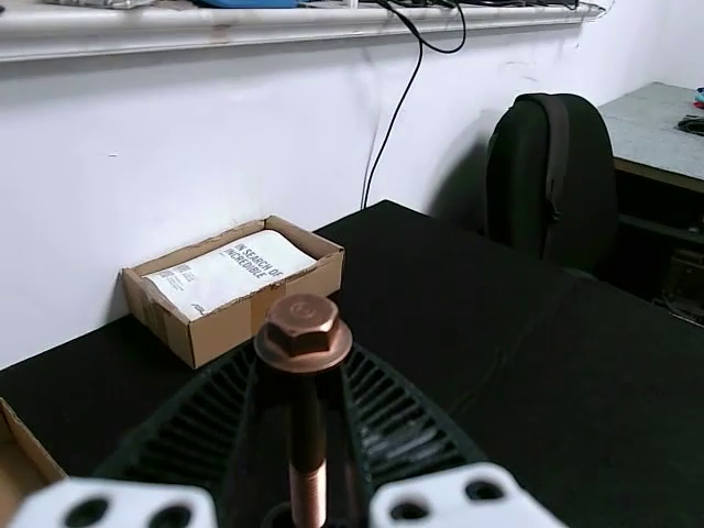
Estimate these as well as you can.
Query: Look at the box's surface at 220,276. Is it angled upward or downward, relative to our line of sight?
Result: Upward
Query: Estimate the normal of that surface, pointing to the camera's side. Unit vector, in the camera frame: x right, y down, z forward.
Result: (0.11, -0.85, -0.52)
